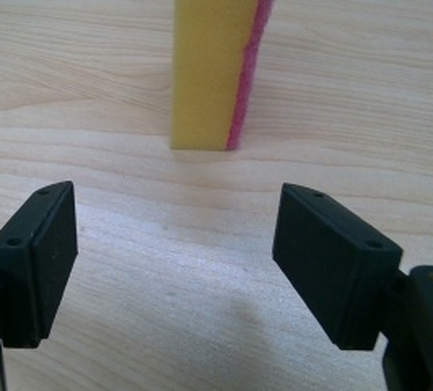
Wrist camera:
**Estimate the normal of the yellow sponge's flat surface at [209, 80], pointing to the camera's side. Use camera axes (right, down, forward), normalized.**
[0.01, 0.83, -0.56]

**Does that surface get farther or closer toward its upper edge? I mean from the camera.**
Closer

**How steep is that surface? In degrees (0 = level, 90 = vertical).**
89 degrees

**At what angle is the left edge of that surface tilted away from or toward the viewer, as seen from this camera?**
Toward by 1 degree

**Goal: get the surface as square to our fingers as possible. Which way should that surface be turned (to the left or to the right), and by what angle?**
Turn it right by 7 degrees

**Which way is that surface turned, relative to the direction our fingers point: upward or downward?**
Down

